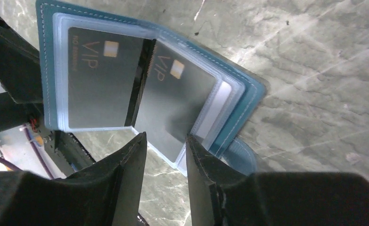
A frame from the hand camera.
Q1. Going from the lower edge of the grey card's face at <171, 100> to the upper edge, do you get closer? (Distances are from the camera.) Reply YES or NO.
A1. YES

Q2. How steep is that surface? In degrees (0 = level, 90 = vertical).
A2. 2 degrees

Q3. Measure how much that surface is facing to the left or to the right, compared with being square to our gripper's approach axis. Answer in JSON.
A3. {"direction": "left", "degrees": 37}

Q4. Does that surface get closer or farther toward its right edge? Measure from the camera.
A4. closer

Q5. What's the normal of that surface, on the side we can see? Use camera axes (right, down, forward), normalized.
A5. x=-0.53, y=0.35, z=-0.77

